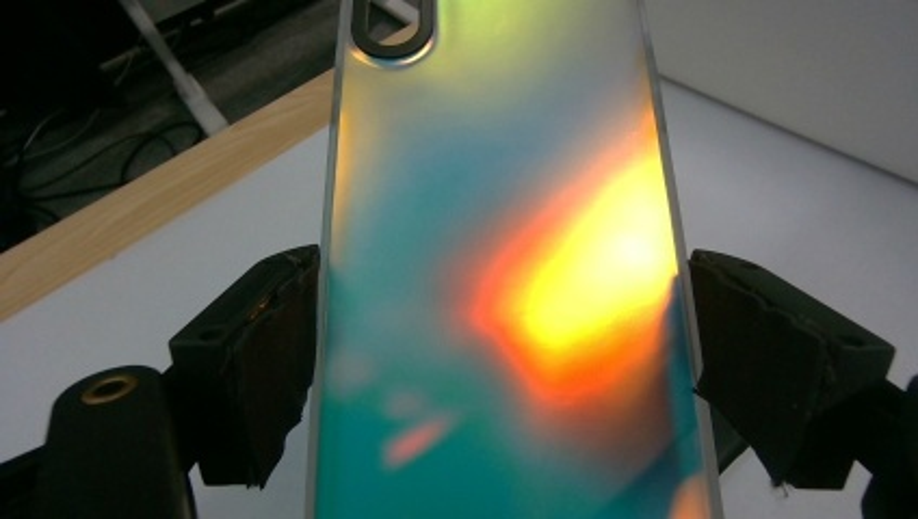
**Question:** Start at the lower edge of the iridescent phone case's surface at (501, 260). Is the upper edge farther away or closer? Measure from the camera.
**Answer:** farther away

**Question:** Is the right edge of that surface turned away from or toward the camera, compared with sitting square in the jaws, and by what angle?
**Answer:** 0°

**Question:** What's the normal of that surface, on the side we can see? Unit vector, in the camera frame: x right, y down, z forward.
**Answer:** (0.00, -0.23, -0.97)

